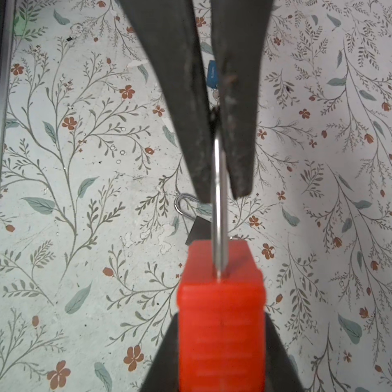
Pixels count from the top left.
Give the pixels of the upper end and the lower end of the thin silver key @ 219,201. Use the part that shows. 218,127 and 220,279
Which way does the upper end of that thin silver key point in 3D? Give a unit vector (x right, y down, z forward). (-0.02, -0.99, -0.11)
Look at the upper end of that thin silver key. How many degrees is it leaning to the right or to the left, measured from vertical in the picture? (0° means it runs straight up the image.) to the left by 1 degree
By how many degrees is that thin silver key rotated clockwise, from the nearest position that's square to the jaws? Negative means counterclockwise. -1
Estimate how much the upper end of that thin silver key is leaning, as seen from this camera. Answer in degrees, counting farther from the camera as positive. -8
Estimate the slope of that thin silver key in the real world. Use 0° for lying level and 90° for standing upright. 23 degrees
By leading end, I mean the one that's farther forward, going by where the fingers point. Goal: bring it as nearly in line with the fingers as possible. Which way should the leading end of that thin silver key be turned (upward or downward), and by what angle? turn it downward by 65 degrees
